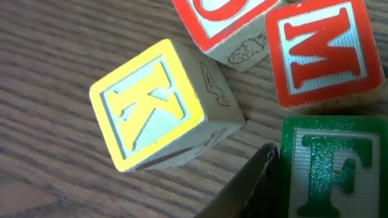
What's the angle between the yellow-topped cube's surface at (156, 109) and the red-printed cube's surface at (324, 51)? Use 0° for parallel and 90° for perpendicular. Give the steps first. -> Normal (right, down, forward): [-0.50, -0.07, -0.87]
Other normal: [-0.50, -0.08, -0.86]
Result: 1°
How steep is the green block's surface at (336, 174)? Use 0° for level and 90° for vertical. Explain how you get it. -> Normal (right, down, forward): [-0.44, -0.16, -0.88]
Up: [-0.50, -0.11, -0.86]
Result: 5°
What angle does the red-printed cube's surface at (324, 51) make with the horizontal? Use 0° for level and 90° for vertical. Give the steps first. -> Normal (right, down, forward): [-0.50, -0.08, -0.86]
Up: [-0.50, -0.11, -0.86]
Result: 2°
